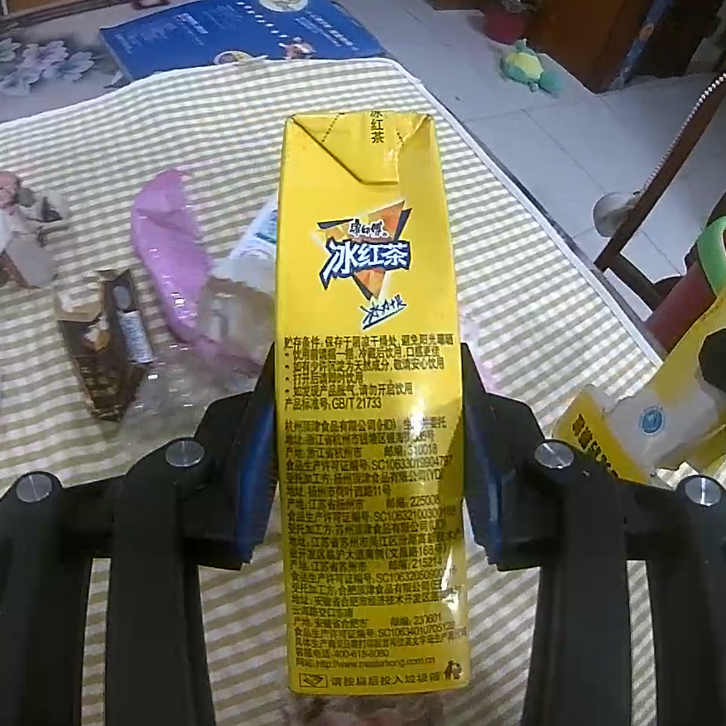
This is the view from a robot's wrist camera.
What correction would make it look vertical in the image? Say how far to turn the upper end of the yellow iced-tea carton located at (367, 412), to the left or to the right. Turn it 3° right
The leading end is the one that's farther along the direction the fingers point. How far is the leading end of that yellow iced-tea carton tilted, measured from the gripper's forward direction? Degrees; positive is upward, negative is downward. 57
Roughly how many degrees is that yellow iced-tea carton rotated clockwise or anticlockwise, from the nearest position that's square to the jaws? 4° anticlockwise
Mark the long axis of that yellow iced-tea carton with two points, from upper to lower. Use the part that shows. (352, 110) and (385, 705)
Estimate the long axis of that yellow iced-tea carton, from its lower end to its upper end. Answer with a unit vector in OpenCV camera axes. x=-0.05, y=-1.00, z=0.06
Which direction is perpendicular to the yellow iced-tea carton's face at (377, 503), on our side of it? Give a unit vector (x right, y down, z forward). x=0.04, y=-0.04, z=-1.00
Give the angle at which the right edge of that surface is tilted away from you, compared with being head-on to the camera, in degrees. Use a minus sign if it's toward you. 4
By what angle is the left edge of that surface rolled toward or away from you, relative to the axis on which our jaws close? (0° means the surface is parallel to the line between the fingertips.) 2° toward
